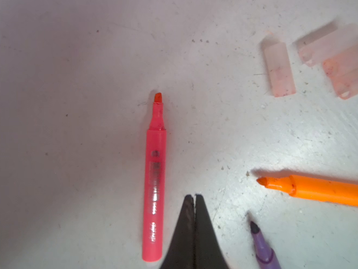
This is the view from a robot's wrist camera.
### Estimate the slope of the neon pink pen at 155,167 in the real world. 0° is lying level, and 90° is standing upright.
0°

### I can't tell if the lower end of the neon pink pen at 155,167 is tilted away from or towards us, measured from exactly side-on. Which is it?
away

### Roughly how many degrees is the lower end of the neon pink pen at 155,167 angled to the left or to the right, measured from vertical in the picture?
2° left

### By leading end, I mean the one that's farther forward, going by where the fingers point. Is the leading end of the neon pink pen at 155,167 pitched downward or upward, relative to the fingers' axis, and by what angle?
65° up

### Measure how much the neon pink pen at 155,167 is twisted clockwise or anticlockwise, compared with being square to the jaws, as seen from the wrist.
3° clockwise

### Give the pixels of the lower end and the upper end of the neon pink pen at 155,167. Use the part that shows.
151,262 and 158,93

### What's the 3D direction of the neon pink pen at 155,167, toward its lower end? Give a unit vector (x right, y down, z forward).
(-0.04, 0.98, 0.18)

